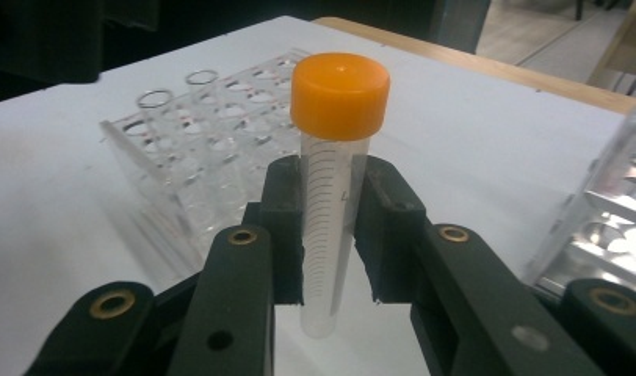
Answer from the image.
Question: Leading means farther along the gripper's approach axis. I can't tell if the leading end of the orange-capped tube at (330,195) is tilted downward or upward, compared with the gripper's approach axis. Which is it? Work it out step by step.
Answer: Ends: lower (319,338); upper (341,53)
Axis, upper to lower (right, down, forward): [-0.03, 0.78, 0.63]
Fingers: [-0.04, -0.31, 0.95]
Result: Down.

